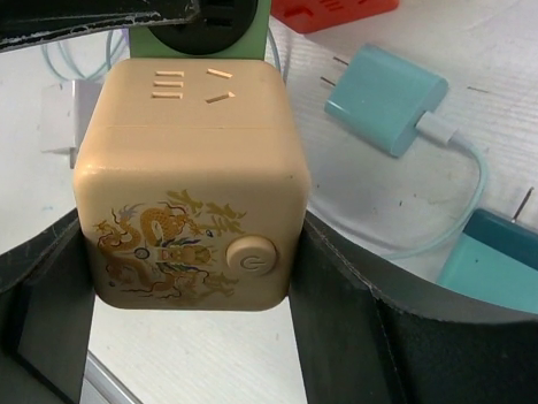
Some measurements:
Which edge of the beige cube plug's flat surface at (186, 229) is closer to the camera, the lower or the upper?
The upper edge.
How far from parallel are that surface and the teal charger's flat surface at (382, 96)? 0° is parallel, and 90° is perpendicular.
50°.
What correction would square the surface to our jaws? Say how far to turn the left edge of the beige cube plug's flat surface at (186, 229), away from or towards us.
Turn it towards us by 1°.
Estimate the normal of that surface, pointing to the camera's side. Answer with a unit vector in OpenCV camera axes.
x=0.10, y=0.61, z=-0.78
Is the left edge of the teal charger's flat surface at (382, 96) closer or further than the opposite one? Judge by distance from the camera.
Further.
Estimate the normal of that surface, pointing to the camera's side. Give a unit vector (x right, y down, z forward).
x=-0.48, y=0.00, z=-0.88
